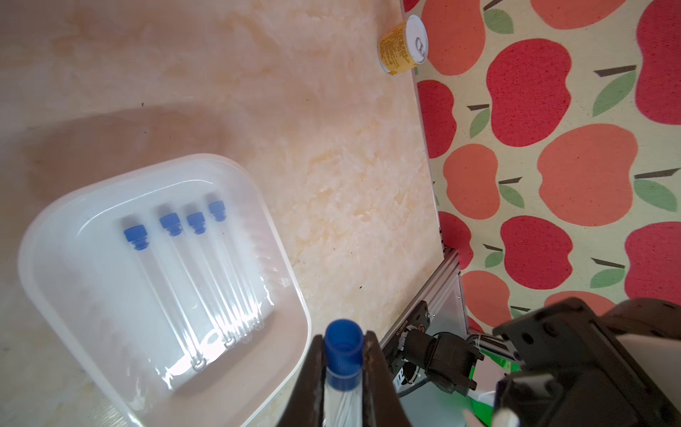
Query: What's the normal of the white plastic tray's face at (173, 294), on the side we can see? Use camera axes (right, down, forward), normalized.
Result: (0.65, 0.06, -0.76)
